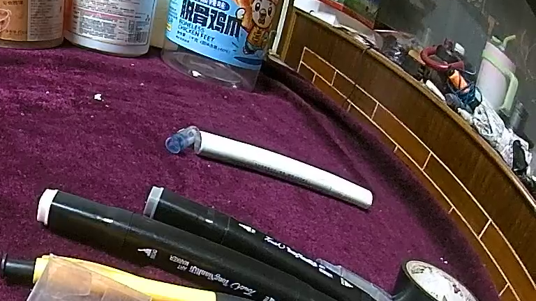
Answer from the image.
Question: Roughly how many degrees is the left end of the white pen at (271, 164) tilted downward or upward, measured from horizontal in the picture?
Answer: up by 19 degrees

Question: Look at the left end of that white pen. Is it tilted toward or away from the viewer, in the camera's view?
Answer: toward

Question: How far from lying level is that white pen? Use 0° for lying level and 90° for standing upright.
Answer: 0 degrees

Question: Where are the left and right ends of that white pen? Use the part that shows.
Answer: (166, 134) and (372, 205)

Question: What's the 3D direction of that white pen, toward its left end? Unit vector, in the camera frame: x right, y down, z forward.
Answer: (-0.85, -0.23, -0.47)

